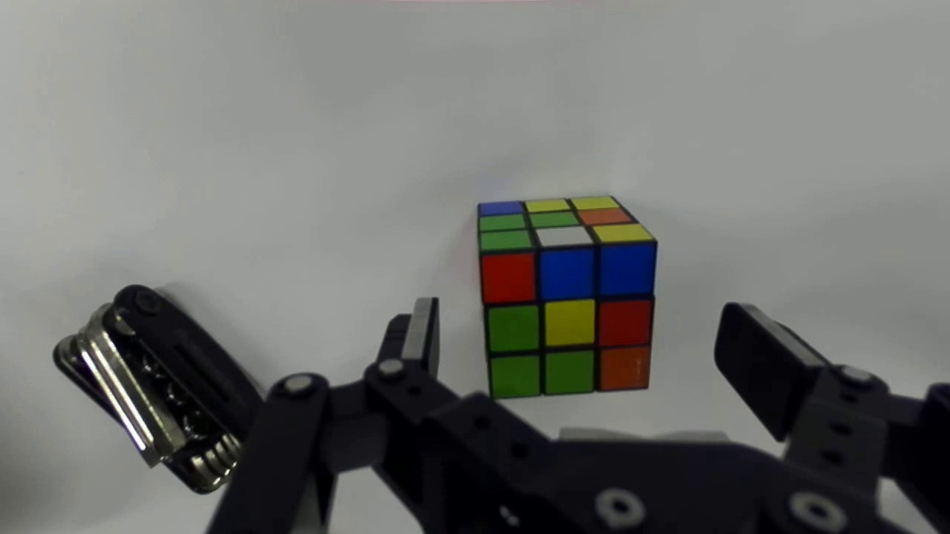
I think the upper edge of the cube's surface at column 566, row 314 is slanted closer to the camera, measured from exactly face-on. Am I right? yes
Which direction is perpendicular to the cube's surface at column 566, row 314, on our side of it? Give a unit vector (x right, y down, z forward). [0.01, 0.38, -0.93]
